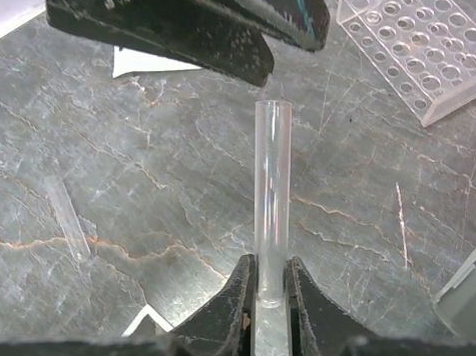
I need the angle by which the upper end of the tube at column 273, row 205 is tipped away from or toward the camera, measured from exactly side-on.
0 degrees
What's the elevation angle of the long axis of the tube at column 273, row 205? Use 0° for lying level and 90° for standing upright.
20 degrees
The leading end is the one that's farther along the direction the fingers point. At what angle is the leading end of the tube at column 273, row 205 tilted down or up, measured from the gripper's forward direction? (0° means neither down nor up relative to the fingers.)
up by 41 degrees
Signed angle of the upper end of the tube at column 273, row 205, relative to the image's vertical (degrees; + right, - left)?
2
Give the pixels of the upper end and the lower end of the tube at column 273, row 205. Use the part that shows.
column 277, row 101 and column 269, row 307
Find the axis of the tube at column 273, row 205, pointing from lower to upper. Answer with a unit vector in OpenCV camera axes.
x=0.04, y=-1.00, z=0.07
